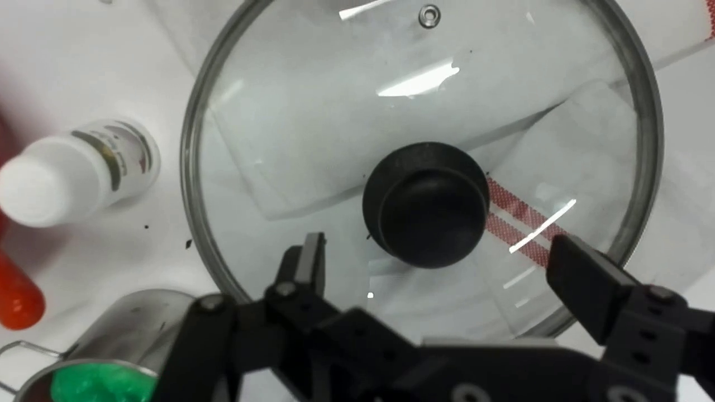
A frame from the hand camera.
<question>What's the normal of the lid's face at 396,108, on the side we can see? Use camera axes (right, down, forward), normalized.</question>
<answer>(0.00, 0.29, -0.96)</answer>
